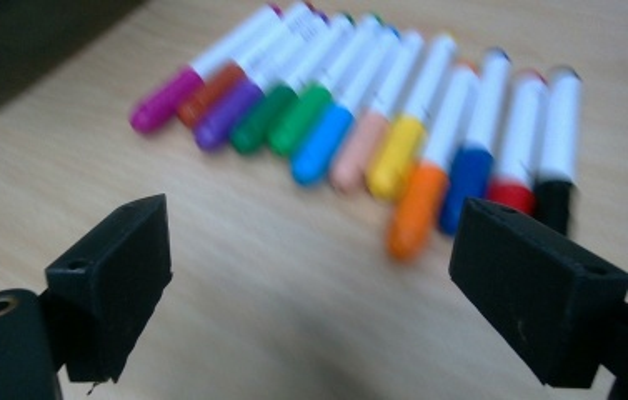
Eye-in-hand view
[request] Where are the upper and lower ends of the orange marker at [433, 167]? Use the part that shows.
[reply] [469, 65] and [400, 259]
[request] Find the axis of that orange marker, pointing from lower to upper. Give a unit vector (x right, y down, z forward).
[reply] [0.41, -0.72, 0.56]
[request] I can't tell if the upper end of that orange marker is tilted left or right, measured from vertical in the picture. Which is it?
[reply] right
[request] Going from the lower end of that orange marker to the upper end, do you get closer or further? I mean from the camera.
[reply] further
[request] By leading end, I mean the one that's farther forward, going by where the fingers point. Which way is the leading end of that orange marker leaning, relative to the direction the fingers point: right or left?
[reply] right
